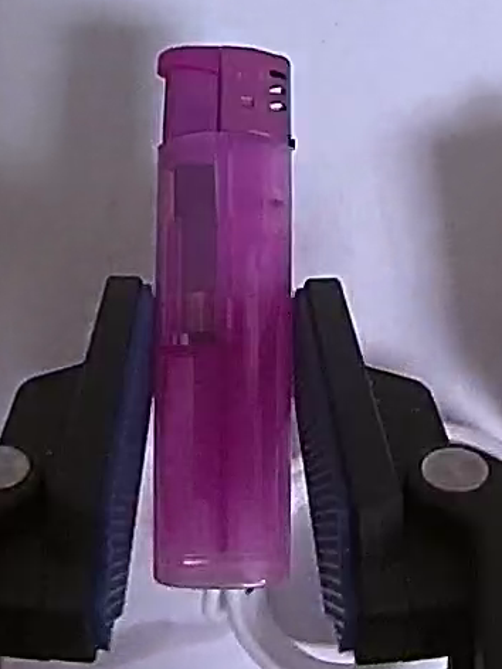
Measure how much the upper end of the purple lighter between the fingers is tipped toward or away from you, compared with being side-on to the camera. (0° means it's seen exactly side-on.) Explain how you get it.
Ends: upper column 224, row 44; lower column 220, row 591
Axis, lower to upper (right, down, forward): x=0.00, y=-1.00, z=-0.03
Result: 1° toward me
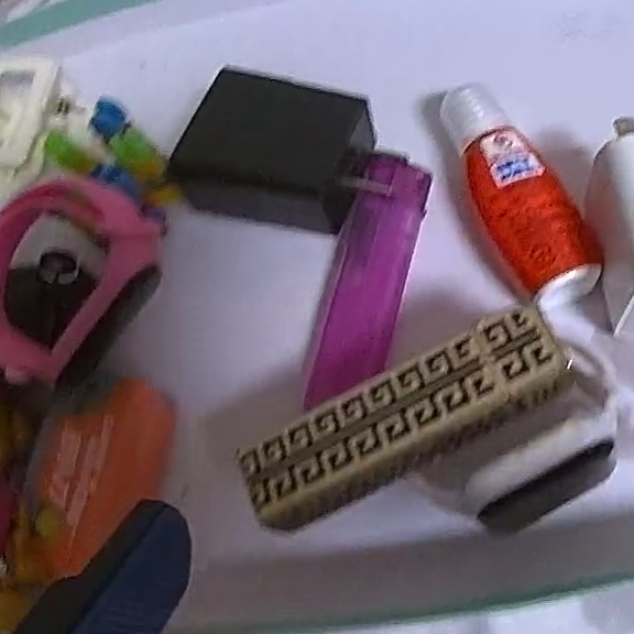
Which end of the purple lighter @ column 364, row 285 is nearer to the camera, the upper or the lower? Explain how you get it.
Ends: upper column 405, row 156; lower column 326, row 415
Axis, lower to upper (right, down, forward): x=0.29, y=-0.93, z=0.22
Result: The lower end
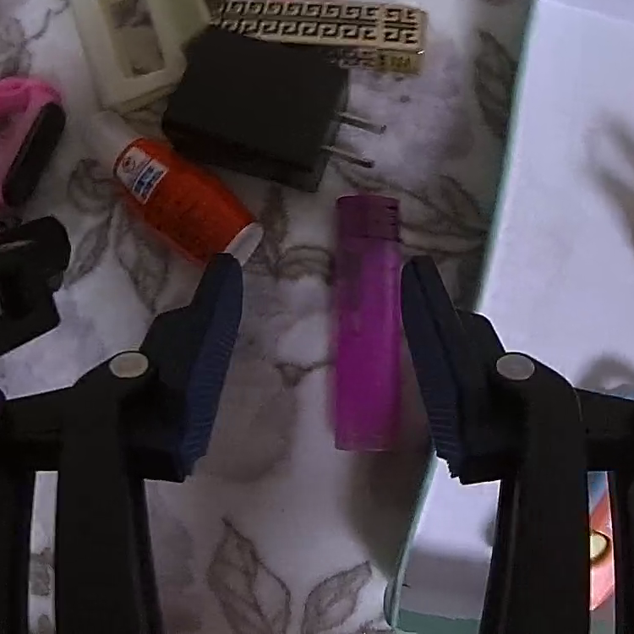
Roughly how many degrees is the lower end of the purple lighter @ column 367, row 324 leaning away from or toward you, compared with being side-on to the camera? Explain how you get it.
Ends: lower column 364, row 452; upper column 367, row 193
Axis, upper to lower (right, down, forward): x=-0.02, y=1.00, z=-0.04
Result: 1° toward me
